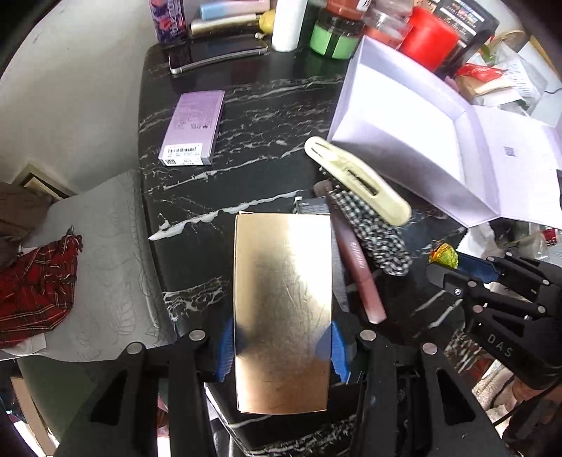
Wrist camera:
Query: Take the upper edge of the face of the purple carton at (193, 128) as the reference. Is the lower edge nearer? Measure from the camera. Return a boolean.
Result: True
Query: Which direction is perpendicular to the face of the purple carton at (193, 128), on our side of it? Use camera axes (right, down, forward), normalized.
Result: (0.14, -0.24, -0.96)
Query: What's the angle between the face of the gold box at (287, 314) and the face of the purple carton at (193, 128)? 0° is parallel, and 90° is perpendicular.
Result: 5°
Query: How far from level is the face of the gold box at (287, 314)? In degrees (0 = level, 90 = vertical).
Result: 3°
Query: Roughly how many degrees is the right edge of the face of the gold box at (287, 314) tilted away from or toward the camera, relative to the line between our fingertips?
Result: Away by 2°
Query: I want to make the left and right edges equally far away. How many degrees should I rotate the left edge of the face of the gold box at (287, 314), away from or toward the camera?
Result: Turn it away from the camera by 5°
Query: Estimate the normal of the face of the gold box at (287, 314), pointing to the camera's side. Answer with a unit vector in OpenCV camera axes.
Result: (0.05, -0.23, -0.97)
